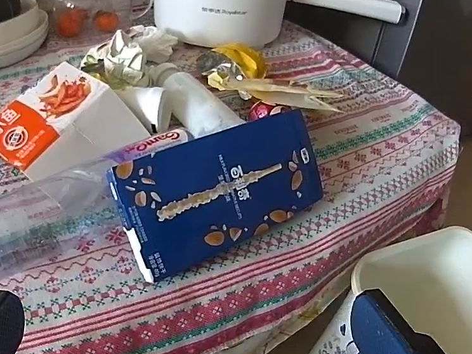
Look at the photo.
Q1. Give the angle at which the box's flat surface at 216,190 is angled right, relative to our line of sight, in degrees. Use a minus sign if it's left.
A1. 27

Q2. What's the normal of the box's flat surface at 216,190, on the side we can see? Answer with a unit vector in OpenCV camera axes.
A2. (0.49, -0.08, -0.87)

